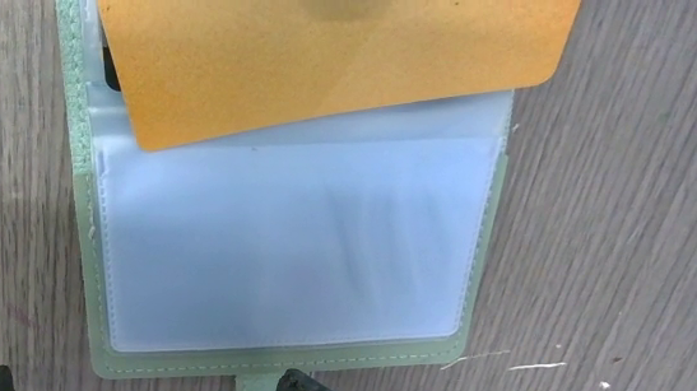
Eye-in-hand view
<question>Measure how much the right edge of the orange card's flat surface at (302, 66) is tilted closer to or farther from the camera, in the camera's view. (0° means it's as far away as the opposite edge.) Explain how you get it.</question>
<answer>Normal (right, down, forward): [0.32, 0.45, -0.84]
Result: 15° farther</answer>
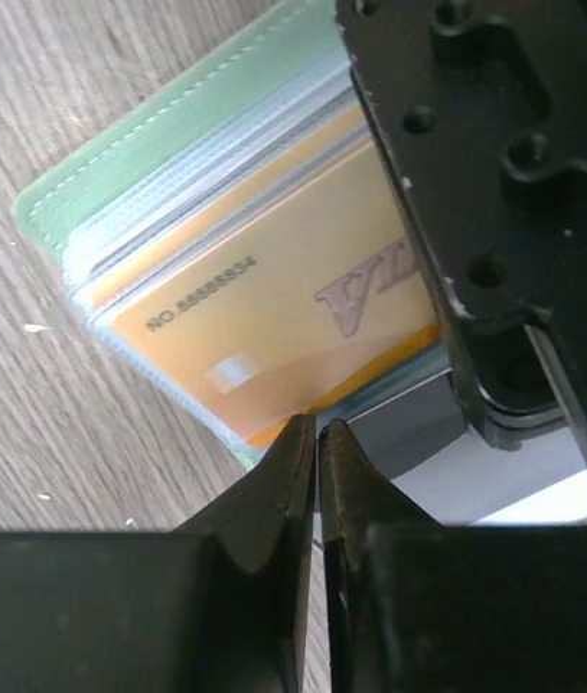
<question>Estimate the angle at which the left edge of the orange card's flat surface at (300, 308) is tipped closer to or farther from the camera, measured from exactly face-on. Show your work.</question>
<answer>Normal (right, down, forward): [0.10, 0.50, -0.86]
Result: 7° closer</answer>
